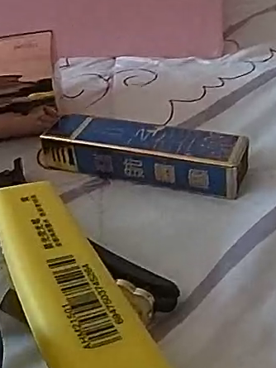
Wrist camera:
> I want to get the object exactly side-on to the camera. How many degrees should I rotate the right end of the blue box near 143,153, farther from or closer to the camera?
Turn it farther from the camera by 23 deg.
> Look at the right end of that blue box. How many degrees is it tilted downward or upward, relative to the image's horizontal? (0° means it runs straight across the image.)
Downward by 10 deg.
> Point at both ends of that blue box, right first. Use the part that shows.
246,171 and 40,136
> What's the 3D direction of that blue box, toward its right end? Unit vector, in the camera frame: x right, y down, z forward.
(0.91, 0.17, -0.37)
